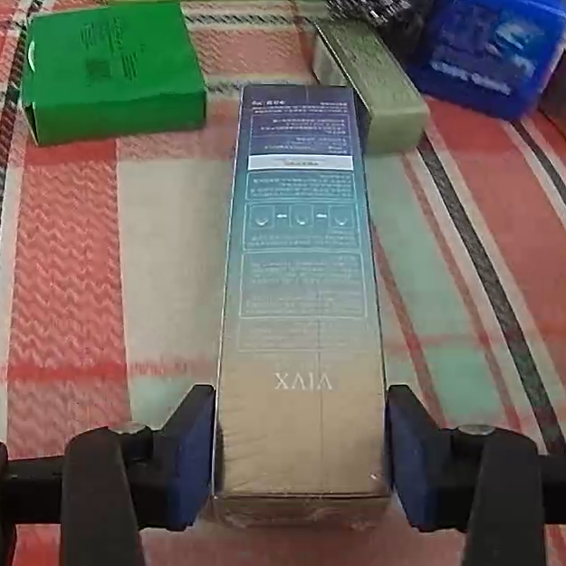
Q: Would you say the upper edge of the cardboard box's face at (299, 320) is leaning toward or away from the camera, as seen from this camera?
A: Away
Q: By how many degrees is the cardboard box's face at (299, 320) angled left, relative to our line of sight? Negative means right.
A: -1
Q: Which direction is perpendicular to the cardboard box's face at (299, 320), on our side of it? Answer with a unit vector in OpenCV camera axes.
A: [0.00, -0.61, -0.79]
